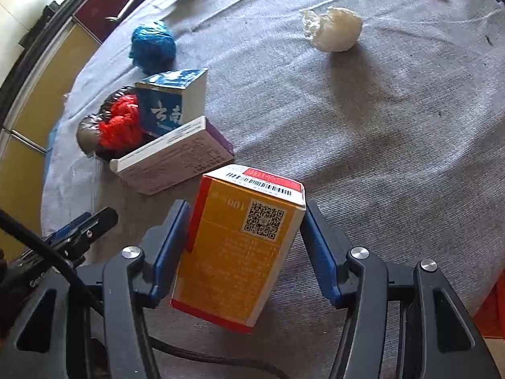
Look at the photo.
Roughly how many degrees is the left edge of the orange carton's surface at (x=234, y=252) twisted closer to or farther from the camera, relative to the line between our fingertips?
Farther by 10°
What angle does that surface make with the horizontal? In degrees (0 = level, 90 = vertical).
29°
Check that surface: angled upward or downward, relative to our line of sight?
Down
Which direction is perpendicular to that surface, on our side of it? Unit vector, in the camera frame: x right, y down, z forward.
x=-0.13, y=0.12, z=-0.98
